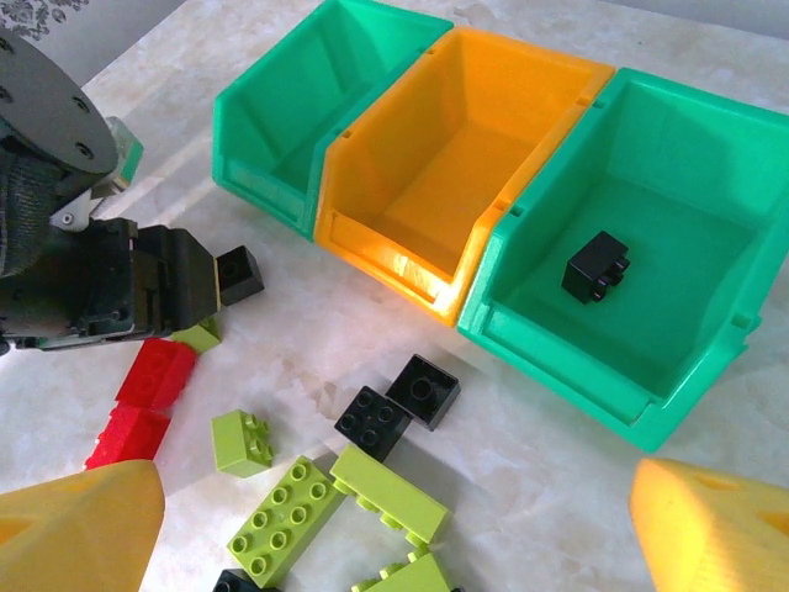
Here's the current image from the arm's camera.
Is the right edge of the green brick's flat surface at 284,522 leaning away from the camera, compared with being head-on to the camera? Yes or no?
no
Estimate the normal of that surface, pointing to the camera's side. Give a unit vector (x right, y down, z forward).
(-0.19, -0.48, -0.86)
